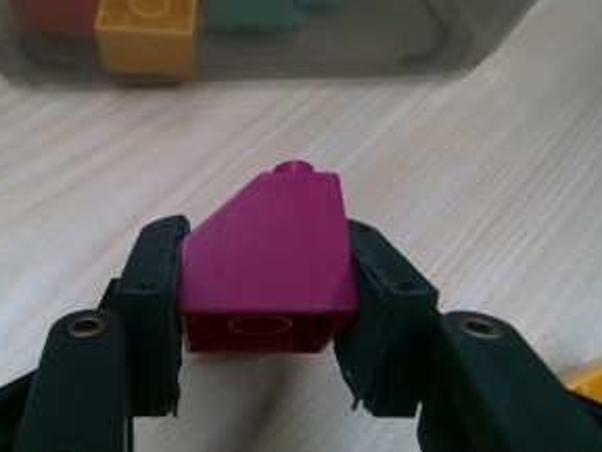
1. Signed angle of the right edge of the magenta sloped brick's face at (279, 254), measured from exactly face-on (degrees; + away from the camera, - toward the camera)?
4
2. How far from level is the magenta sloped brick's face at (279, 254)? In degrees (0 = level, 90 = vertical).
6 degrees.
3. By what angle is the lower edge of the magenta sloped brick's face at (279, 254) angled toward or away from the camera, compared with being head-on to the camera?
32 degrees toward.
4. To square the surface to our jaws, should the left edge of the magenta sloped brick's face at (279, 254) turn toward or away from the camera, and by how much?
Turn it 3 degrees toward the camera.
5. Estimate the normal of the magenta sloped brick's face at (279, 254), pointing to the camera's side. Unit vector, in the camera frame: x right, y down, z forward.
[0.10, -0.58, -0.81]
